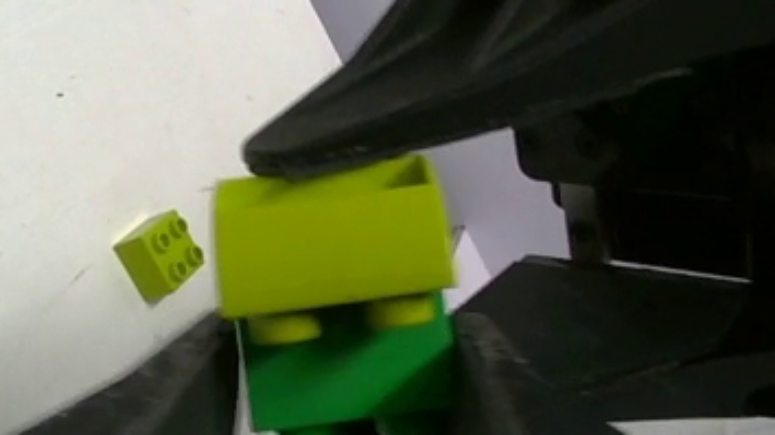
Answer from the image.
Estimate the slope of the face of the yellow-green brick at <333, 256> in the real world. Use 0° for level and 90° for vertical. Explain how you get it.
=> Normal (right, down, forward): (-0.02, -0.16, -0.99)
Up: (0.86, -0.29, -0.43)
Result: 63°.
